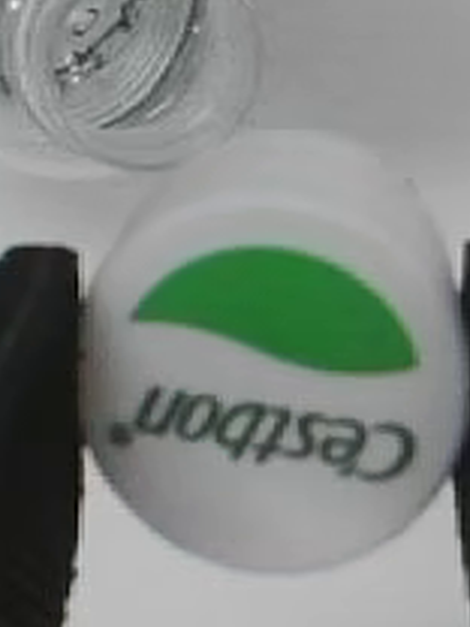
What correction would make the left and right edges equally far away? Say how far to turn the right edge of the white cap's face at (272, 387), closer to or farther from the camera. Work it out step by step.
Normal (right, down, forward): (-0.13, 0.37, -0.92)
Result: turn it farther from the camera by 7 deg
